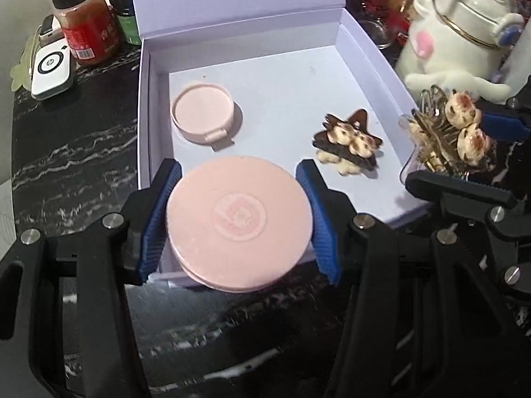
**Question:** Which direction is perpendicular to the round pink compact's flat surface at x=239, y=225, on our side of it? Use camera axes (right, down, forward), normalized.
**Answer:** (0.12, -0.38, -0.92)

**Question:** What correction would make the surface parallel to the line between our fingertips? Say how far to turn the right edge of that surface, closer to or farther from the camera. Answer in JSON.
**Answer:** {"turn": "closer", "degrees": 2}

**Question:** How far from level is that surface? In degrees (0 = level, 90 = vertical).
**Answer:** 7°.

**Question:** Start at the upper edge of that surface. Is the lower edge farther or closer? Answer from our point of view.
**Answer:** Closer.

